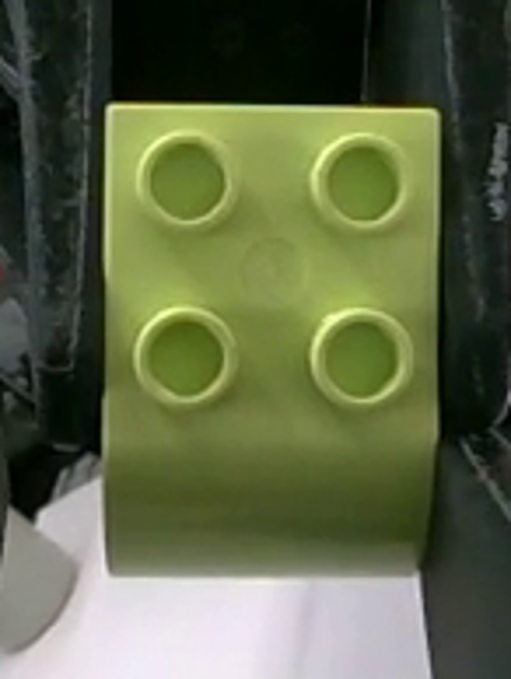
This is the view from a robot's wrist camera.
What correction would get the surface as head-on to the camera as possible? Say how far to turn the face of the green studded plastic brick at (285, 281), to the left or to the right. Turn it to the left by 7°.
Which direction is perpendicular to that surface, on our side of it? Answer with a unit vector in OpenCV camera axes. (0.10, 0.01, -1.00)
